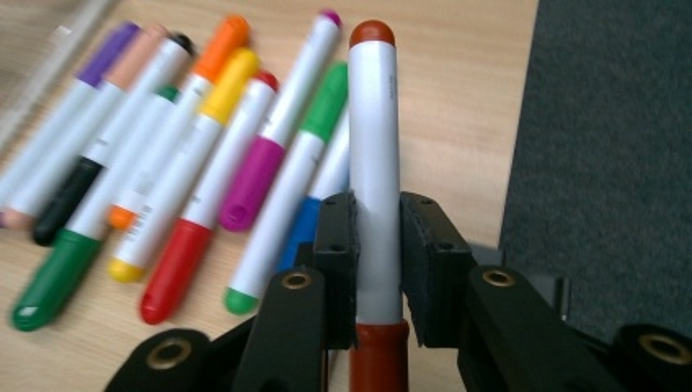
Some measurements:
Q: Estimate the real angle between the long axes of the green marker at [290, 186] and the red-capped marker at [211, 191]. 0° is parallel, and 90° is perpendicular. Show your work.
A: Ends: lower [235, 313]; upper [344, 62]
Axis, upper to lower (right, down, forward): (-0.35, 0.90, -0.26)
Other ends: upper [268, 72]; lower [149, 323]
Other axis, lower to upper: (0.32, -0.90, 0.29)
Result: 2 degrees.
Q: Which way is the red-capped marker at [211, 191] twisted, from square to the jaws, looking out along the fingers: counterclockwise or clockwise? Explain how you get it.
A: Ends: upper [268, 72]; lower [149, 323]
Axis, lower to upper (right, down, forward): (0.32, -0.90, 0.29)
Fingers: (-0.01, -0.31, 0.95)
Result: Clockwise.
